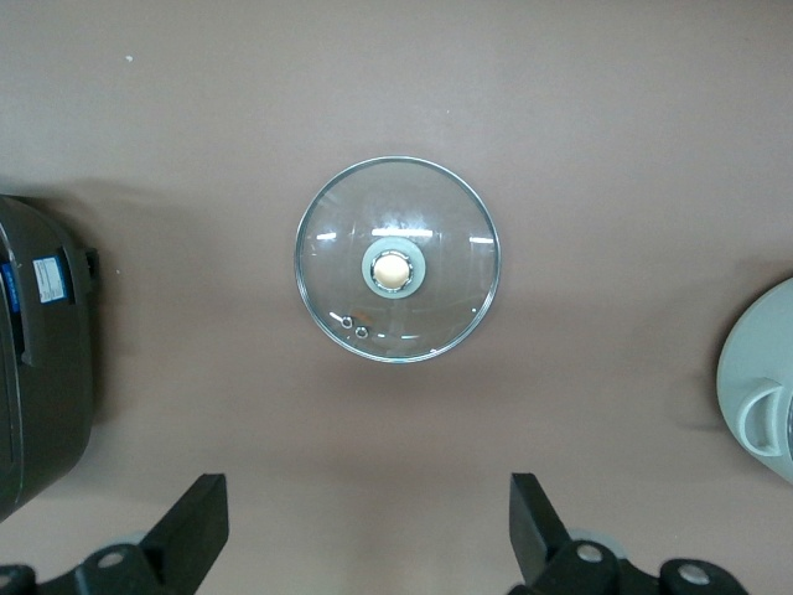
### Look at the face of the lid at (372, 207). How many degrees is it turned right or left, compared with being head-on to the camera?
7 degrees left

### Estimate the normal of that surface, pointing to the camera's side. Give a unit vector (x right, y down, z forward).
(-0.07, 0.20, -0.98)

